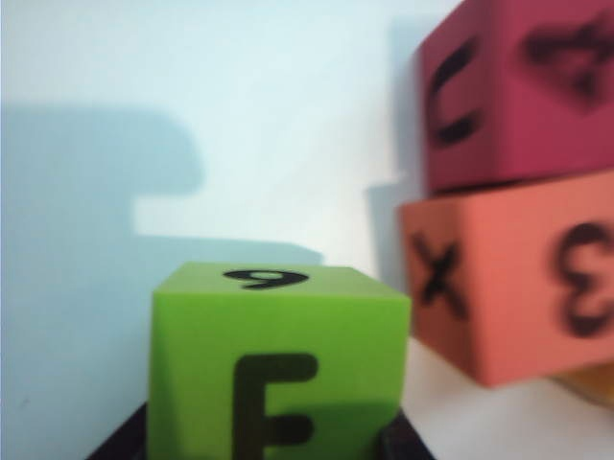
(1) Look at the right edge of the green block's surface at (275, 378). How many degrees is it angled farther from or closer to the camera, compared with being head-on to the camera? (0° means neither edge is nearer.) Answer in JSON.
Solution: {"direction": "farther", "degrees": 4}
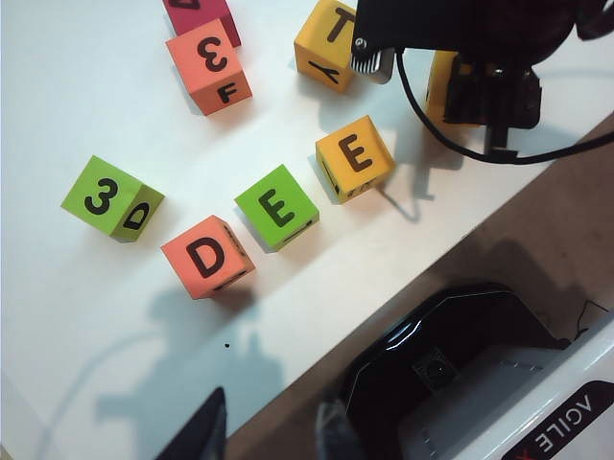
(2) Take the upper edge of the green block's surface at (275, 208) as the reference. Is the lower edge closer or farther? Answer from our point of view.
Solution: closer
